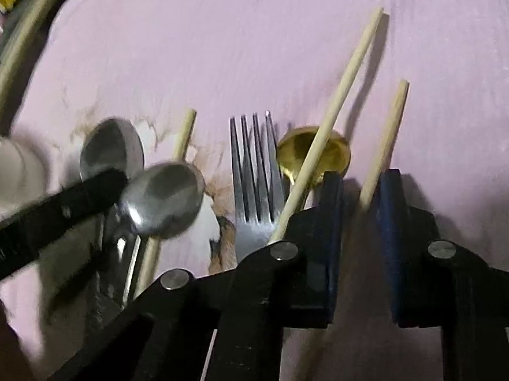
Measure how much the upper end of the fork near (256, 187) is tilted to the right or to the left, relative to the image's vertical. to the right by 3°
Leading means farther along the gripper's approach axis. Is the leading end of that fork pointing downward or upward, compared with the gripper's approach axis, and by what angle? upward by 48°
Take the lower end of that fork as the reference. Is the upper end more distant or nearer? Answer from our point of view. more distant
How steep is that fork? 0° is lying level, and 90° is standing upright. 2°
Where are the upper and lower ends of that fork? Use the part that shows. (261, 111) and (253, 264)
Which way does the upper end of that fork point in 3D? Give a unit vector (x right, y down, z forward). x=0.06, y=-0.98, z=0.19
